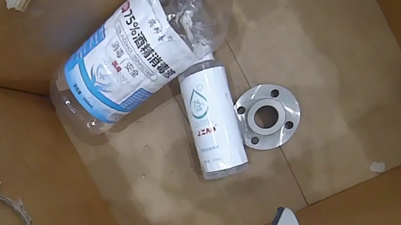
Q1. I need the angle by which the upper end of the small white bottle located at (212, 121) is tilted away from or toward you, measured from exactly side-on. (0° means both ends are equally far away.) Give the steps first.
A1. Ends: upper (198, 62); lower (225, 177)
Axis, lower to upper (right, down, forward): (-0.25, -0.96, 0.08)
Result: away by 3°

